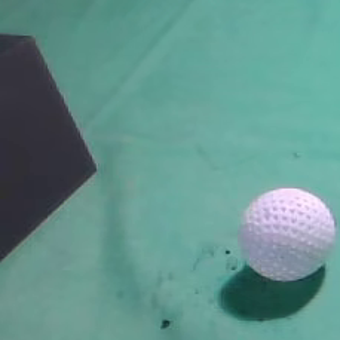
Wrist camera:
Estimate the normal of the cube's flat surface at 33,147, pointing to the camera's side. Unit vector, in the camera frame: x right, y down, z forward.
(0.80, 0.13, -0.59)
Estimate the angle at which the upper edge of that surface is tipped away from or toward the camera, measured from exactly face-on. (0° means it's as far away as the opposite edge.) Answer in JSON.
{"direction": "toward", "degrees": 9}
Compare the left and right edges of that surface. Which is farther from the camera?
right
